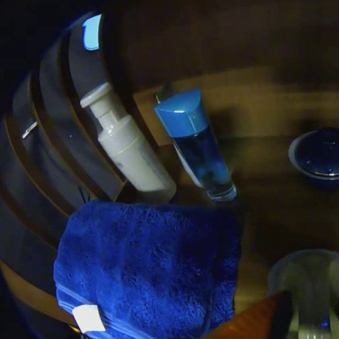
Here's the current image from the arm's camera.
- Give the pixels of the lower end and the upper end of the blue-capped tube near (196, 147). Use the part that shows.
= (228, 203) and (171, 90)
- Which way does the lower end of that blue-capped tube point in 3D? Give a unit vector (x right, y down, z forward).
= (0.47, 0.67, 0.58)
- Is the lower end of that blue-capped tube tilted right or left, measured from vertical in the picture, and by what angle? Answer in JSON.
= {"direction": "right", "degrees": 27}
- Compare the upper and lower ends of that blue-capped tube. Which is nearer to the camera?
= upper
